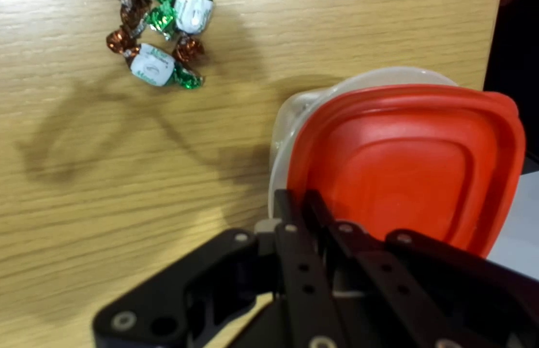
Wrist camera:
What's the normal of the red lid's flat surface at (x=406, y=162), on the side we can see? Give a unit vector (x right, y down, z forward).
(0.20, 0.52, -0.83)

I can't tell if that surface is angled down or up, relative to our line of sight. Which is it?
down

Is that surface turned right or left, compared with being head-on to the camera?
right

